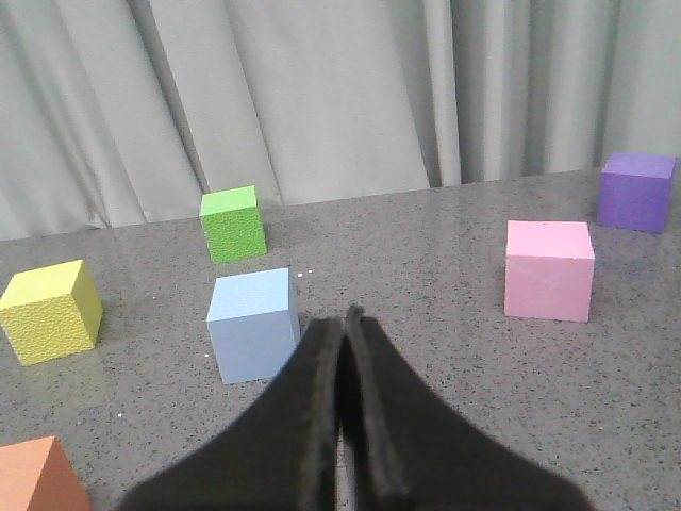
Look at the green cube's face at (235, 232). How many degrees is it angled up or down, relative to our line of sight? 28° down.
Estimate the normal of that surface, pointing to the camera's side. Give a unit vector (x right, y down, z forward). [0.21, 0.50, -0.84]
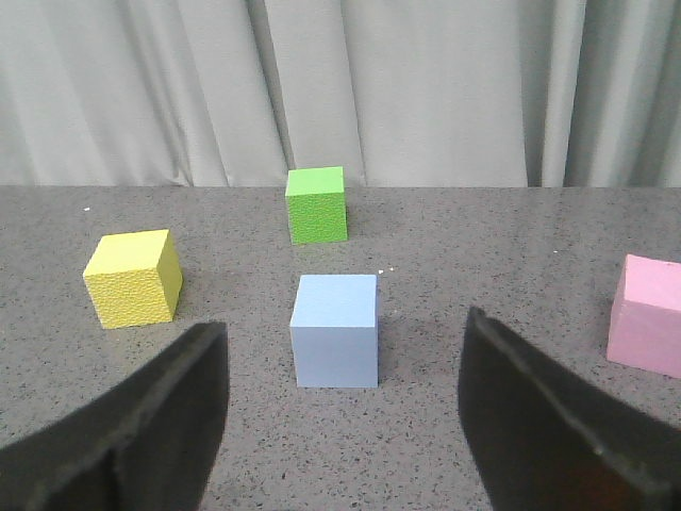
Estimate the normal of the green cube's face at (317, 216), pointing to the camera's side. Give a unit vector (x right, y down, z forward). [0.06, 0.59, -0.80]
